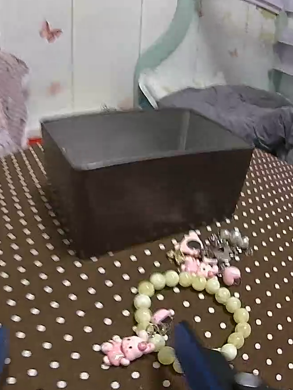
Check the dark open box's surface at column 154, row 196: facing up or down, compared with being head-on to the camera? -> Down.
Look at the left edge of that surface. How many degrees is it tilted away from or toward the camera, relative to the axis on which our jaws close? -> Toward the camera by 20°.
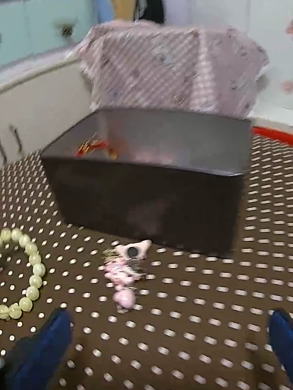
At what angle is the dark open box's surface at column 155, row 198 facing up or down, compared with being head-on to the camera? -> Down by 40°.
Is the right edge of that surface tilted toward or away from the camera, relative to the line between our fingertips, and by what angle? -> Toward the camera by 18°.
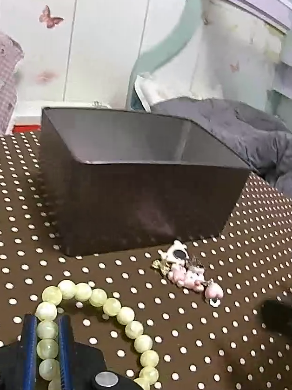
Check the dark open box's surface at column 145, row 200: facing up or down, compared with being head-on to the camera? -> Down.
